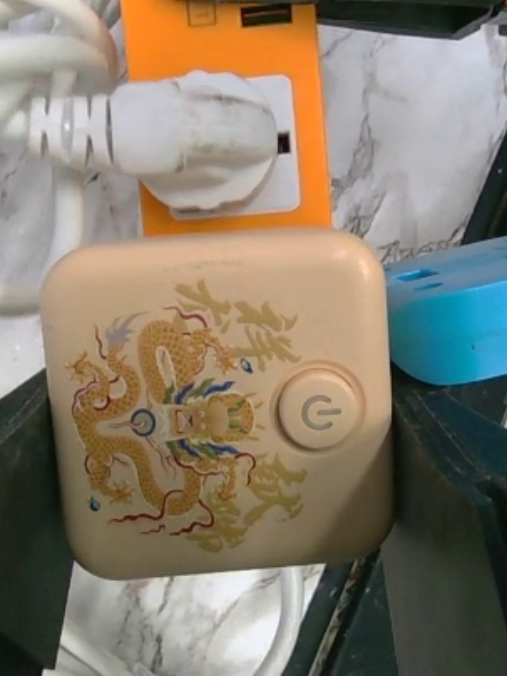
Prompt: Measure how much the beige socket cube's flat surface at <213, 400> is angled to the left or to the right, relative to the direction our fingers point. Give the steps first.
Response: Normal (right, down, forward): (0.02, 0.17, -0.98)
Fingers: (0.01, -0.82, 0.57)
Result: 4° to the right

